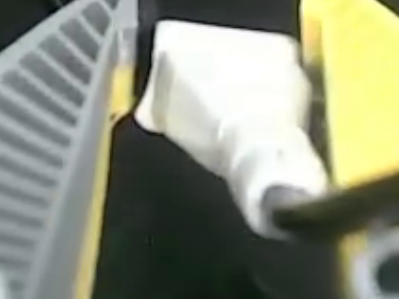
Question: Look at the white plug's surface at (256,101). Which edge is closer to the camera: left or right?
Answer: Left.

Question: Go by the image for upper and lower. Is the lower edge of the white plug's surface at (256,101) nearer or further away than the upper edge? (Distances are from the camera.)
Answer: Nearer.

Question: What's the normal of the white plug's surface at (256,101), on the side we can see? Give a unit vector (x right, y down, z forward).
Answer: (0.12, -0.79, -0.60)

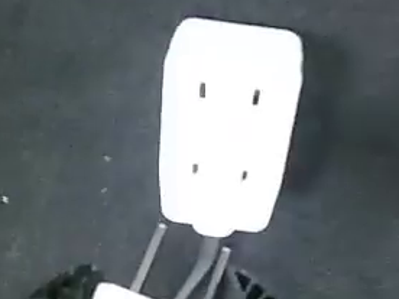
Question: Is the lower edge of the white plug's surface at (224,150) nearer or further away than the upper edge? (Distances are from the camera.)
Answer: Further away.

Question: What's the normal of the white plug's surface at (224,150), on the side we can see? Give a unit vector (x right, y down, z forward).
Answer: (-0.14, 0.52, -0.84)

